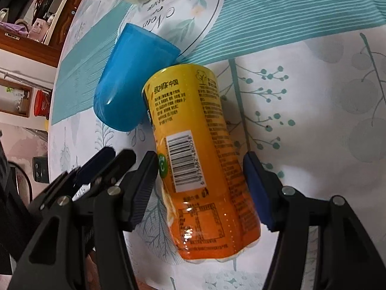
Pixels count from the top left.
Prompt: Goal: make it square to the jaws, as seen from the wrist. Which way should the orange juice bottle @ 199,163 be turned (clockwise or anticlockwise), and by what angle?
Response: Turn it 17 degrees clockwise.

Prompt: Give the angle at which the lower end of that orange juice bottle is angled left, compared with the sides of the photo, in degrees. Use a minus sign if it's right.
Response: -13

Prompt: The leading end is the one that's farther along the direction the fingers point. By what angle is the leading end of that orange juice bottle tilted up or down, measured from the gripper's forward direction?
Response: 52 degrees up.

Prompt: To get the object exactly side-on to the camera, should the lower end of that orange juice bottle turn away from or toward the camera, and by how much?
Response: Turn it 8 degrees away from the camera.

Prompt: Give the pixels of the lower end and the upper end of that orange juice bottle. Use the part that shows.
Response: 223,258 and 177,65

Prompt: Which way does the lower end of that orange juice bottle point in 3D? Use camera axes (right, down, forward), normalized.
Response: (0.21, 0.95, -0.21)

